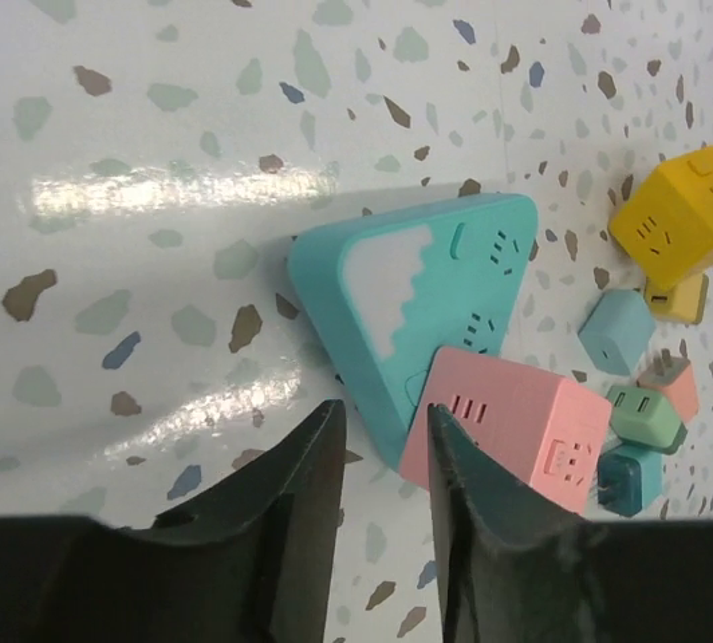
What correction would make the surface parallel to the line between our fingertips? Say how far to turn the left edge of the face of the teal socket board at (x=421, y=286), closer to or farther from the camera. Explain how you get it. Normal (right, down, forward): (0.65, 0.14, -0.75)
Line between the fingertips: (1.00, 0.00, -0.09)
Result: Turn it 46 degrees farther from the camera.
